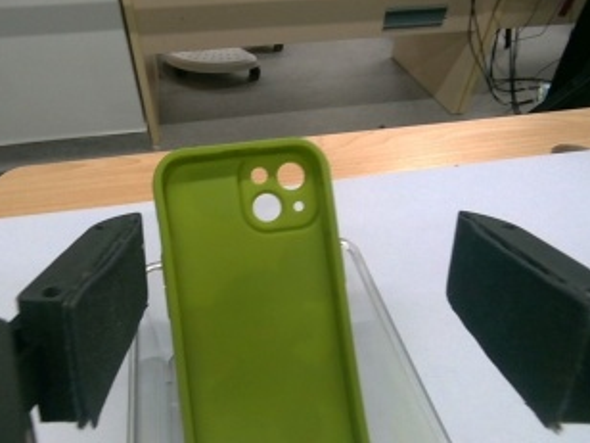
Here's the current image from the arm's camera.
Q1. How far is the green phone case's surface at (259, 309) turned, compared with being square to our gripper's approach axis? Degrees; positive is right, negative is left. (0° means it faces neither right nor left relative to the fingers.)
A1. 5

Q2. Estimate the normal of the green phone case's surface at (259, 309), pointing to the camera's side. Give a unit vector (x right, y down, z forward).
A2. [0.18, -0.06, -0.98]

